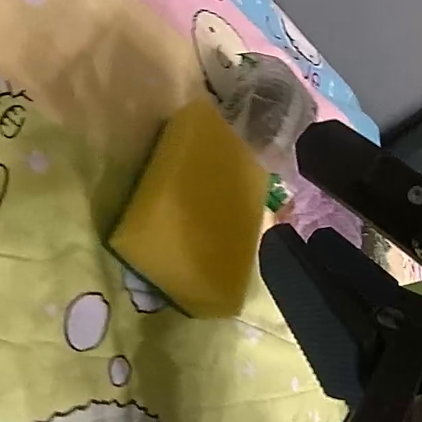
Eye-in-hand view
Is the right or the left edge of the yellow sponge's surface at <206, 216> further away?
right

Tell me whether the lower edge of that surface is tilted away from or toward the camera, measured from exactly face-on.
toward

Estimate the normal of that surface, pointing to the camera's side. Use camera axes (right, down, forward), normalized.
x=0.77, y=-0.23, z=-0.60

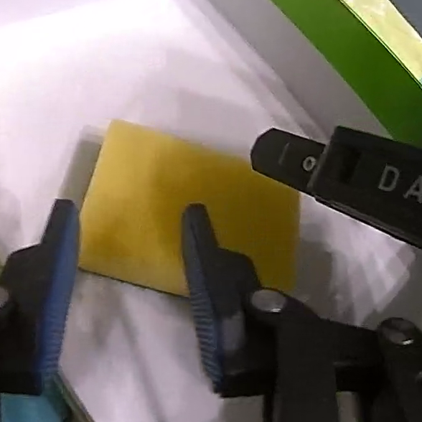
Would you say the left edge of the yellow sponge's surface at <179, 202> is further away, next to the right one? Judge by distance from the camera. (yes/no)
no

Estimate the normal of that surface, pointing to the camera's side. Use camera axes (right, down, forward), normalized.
x=0.29, y=-0.32, z=-0.90

